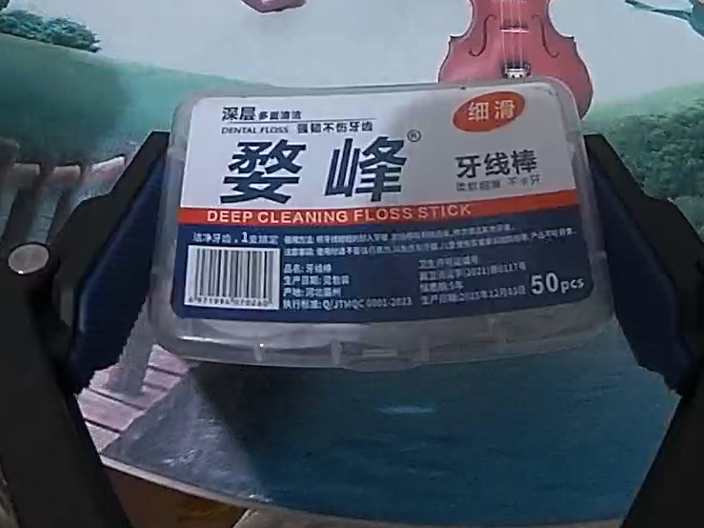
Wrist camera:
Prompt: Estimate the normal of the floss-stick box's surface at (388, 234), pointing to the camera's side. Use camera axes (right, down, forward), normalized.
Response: (-0.07, -0.21, -0.97)

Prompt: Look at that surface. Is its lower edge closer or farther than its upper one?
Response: Closer

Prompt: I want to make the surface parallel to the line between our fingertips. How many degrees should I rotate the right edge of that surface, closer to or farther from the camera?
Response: Turn it 2° farther from the camera

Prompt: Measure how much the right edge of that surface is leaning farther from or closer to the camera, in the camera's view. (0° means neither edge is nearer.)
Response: 1° closer to the camera

